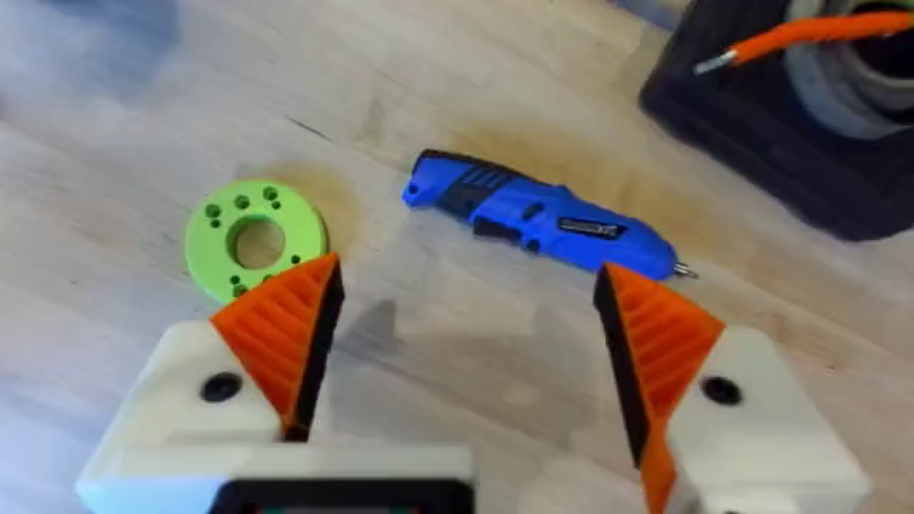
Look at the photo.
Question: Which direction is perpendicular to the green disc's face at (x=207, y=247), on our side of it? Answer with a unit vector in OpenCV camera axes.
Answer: [0.16, -0.15, -0.98]

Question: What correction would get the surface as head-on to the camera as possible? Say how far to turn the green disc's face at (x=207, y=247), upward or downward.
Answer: Turn it 10 deg downward.

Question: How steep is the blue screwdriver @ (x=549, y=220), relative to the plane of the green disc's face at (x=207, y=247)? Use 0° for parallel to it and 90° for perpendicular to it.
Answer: 4 deg.

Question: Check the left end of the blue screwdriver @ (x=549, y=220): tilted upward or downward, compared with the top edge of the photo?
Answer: Upward.

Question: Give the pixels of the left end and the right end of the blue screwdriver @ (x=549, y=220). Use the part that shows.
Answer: (x=411, y=170) and (x=698, y=275)

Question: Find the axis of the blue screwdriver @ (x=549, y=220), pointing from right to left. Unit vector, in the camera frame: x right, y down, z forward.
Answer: [-0.94, -0.34, -0.02]

